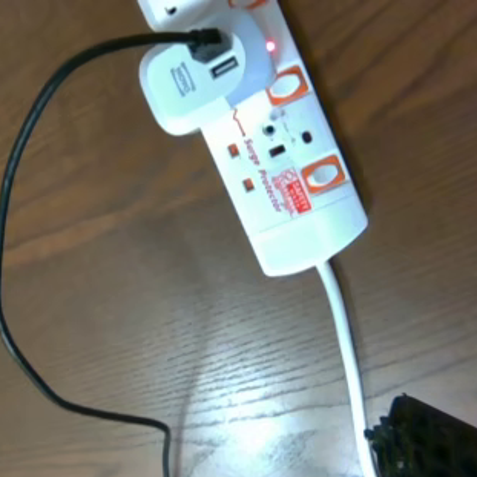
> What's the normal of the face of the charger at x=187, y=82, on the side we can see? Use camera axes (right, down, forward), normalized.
(-0.21, 0.28, -0.94)
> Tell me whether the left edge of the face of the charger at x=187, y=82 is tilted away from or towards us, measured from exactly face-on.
away from us
